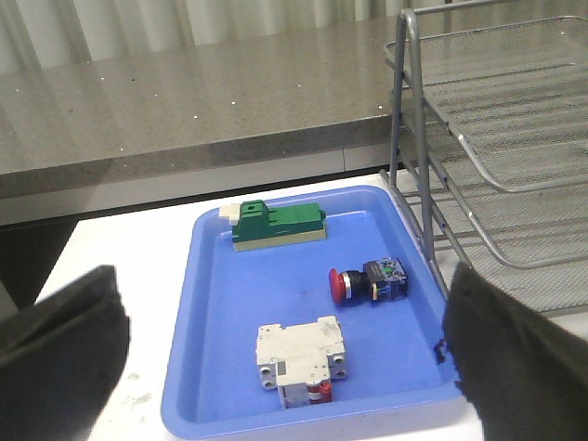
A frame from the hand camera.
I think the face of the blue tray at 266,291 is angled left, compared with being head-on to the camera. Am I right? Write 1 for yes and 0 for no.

1

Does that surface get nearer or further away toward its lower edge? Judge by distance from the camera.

nearer

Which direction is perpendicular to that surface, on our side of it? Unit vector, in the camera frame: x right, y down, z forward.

[-0.13, -0.81, -0.57]

